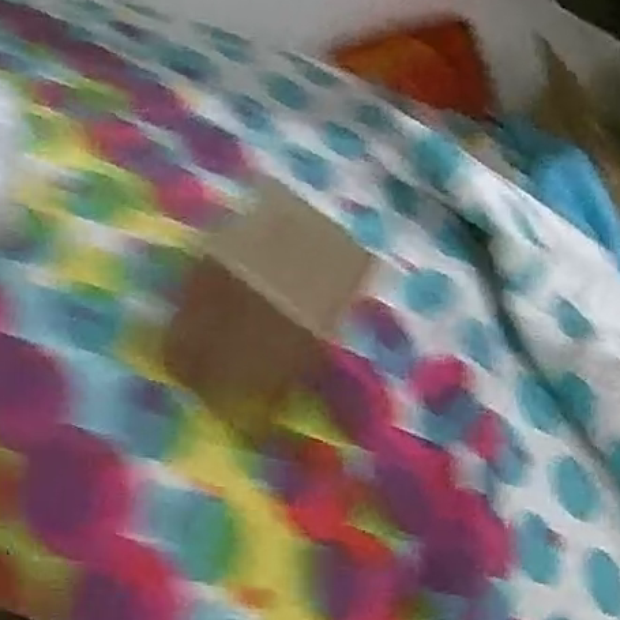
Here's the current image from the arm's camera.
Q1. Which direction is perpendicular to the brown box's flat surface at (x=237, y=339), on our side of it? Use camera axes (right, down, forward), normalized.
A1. (-0.37, 0.50, -0.78)

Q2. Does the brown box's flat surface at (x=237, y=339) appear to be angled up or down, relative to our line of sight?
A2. down

